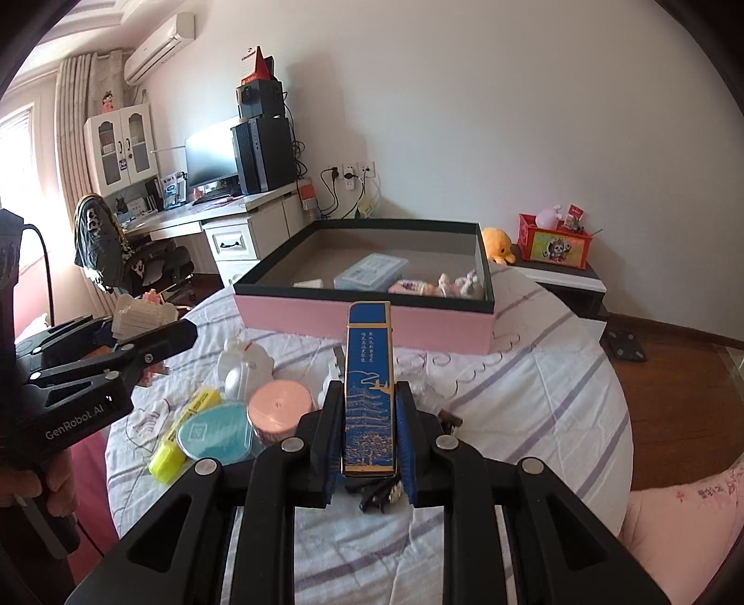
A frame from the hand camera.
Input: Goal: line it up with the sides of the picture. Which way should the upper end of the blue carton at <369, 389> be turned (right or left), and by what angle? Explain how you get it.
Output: Ends: upper <371, 301>; lower <367, 476>
Result: turn it left by 1°
